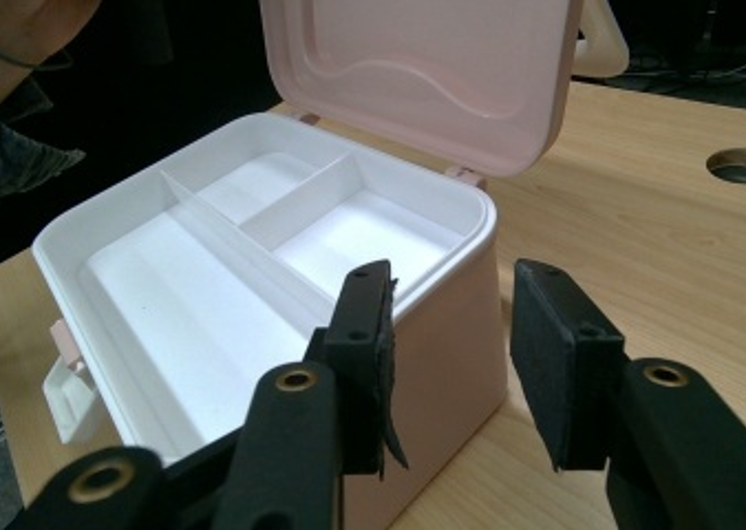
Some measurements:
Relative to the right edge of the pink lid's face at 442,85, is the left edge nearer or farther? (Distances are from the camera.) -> Farther.
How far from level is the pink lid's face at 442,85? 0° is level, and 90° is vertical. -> 65 degrees.
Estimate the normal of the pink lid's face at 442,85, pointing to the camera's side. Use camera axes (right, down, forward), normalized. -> (-0.76, 0.24, -0.60)
